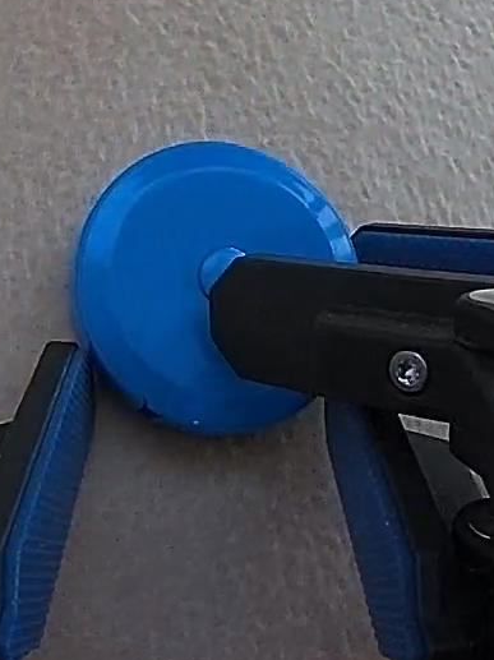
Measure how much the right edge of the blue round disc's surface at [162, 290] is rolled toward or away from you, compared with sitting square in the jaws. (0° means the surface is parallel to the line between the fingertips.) 14° away
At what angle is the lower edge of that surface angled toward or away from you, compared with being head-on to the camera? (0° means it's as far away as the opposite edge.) 12° toward
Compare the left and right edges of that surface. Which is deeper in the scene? right
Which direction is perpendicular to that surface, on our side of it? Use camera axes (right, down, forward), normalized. x=0.30, y=-0.15, z=-0.94
